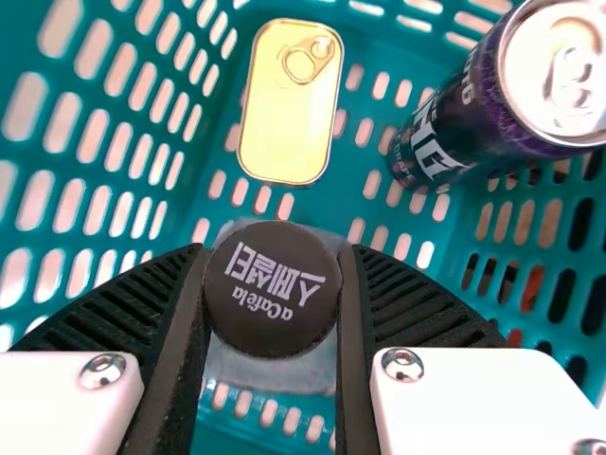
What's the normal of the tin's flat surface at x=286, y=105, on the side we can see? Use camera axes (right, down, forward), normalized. [0.03, -0.02, -1.00]
